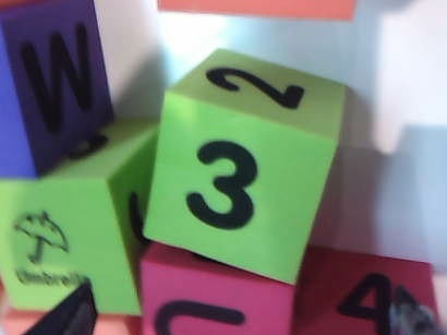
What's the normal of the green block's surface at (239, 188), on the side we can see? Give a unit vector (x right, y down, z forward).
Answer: (-0.27, 0.46, -0.84)
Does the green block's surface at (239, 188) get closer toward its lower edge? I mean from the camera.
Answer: no
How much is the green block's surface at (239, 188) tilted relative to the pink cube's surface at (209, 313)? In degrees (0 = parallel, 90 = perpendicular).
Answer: 0°
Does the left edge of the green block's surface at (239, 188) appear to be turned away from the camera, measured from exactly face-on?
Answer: yes
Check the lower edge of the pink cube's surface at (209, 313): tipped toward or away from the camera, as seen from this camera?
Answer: away from the camera
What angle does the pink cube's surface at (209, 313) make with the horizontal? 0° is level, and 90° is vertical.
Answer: 1°
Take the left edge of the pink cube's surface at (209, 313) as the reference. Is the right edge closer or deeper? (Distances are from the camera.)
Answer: closer
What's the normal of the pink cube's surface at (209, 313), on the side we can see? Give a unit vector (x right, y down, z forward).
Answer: (-0.28, 0.46, -0.84)
